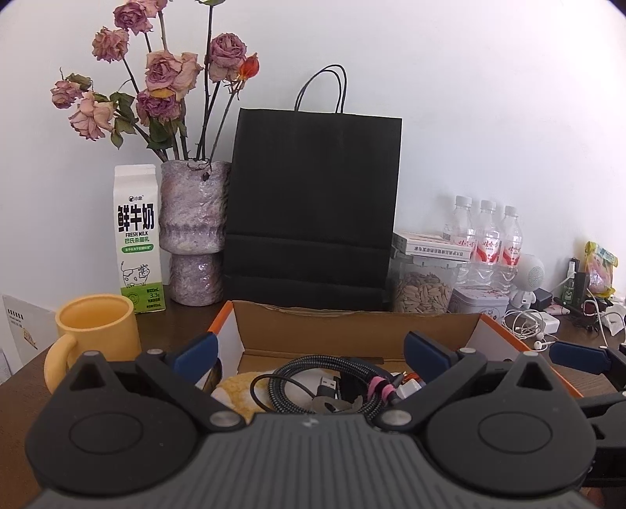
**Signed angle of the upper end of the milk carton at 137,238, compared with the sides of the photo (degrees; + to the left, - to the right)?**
5

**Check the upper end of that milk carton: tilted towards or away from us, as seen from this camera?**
Towards

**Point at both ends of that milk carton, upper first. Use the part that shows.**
135,164 and 147,312

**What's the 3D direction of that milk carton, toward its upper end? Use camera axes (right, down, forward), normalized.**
(0.02, -0.98, -0.22)

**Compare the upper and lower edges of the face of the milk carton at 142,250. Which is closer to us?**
Upper

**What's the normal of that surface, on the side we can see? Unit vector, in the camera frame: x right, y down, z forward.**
(0.60, 0.21, -0.77)

